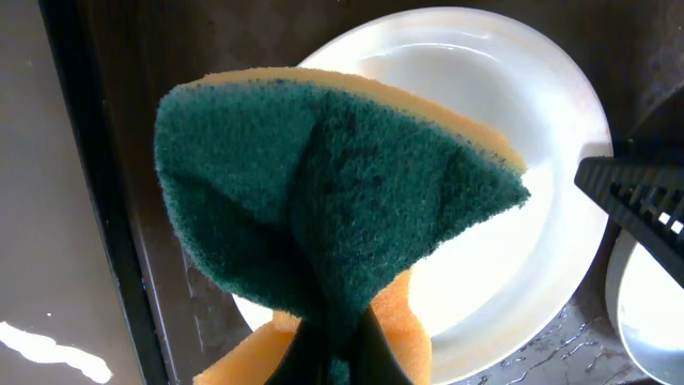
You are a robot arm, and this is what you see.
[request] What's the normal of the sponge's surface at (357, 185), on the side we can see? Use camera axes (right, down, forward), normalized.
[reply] [-0.06, 0.22, -0.97]
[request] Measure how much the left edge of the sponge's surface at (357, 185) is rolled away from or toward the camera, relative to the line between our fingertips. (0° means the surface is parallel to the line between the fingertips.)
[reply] 3° away.
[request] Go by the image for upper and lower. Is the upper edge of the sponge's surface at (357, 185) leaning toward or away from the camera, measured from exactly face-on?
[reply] Toward.
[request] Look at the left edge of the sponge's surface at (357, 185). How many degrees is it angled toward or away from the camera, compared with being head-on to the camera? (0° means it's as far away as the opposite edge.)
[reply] 1° away.
